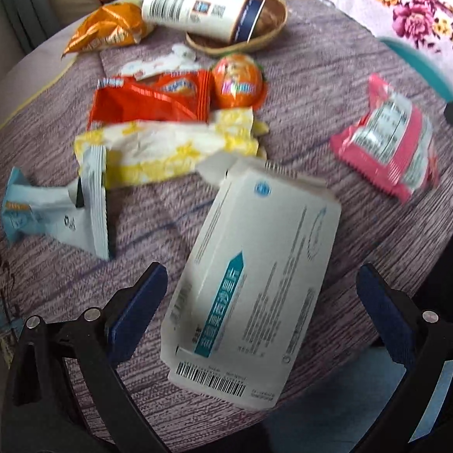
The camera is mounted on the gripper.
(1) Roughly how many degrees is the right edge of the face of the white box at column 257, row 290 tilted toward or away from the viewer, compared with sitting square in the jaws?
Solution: 6 degrees away from the viewer
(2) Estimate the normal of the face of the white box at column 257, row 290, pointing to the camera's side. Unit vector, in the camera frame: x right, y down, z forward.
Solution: [-0.02, -0.22, -0.98]
